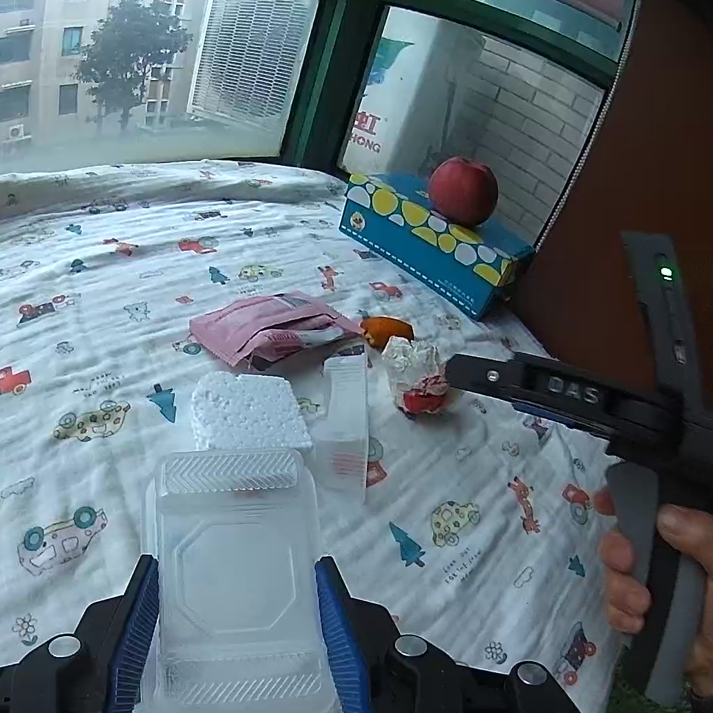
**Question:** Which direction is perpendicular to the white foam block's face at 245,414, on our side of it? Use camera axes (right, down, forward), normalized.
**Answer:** x=0.40, y=-0.74, z=-0.54

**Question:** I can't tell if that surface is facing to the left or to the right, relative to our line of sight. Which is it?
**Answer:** right

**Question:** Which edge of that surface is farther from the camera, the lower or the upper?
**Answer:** upper

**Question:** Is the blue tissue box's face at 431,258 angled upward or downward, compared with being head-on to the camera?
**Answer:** down

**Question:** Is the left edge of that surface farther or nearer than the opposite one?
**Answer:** farther

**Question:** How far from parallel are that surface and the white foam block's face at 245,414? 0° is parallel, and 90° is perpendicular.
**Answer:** 79°

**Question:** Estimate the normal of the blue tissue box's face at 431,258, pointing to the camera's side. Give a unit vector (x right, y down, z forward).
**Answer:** x=-0.62, y=0.41, z=-0.67

